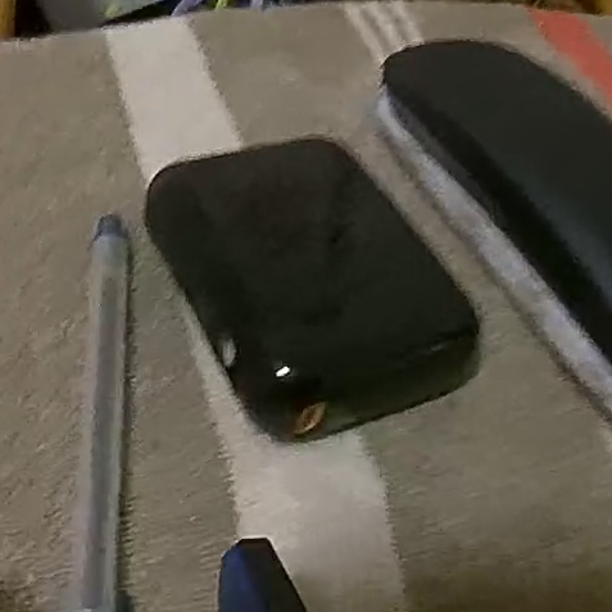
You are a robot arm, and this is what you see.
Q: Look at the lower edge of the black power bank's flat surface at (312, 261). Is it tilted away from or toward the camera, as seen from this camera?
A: Toward the camera
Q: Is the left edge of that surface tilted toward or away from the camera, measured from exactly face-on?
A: Toward the camera
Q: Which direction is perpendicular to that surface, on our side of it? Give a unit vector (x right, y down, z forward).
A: (0.17, -0.63, -0.76)
